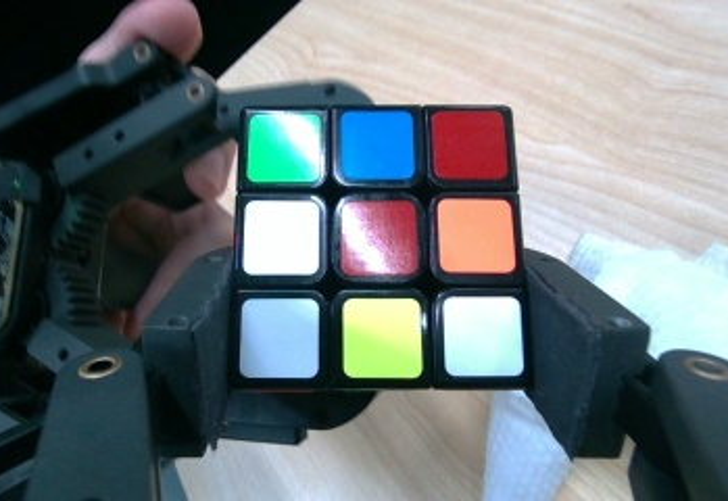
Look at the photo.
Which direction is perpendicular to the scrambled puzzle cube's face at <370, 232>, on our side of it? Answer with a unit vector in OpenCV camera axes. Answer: x=0.06, y=-0.20, z=-0.98
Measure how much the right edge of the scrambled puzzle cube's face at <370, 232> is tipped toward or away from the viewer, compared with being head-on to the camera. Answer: Away by 4 degrees.
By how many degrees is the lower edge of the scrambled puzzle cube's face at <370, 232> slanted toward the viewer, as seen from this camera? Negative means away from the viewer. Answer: 14
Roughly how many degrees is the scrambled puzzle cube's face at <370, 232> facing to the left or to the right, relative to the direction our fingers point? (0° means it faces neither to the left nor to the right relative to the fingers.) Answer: Left by 1 degree.
